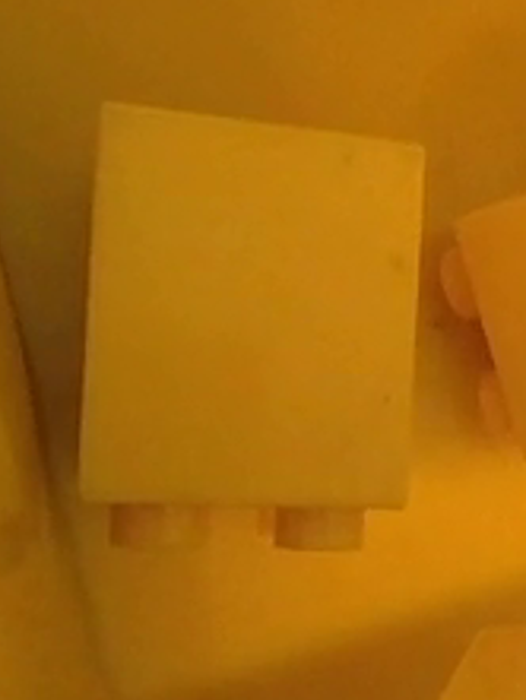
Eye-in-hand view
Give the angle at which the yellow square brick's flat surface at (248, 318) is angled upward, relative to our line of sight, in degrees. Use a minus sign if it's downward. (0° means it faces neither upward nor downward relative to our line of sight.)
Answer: 5
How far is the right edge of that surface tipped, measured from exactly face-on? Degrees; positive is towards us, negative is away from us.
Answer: -3
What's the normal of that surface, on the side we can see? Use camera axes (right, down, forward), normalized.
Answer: [0.07, -0.07, -1.00]
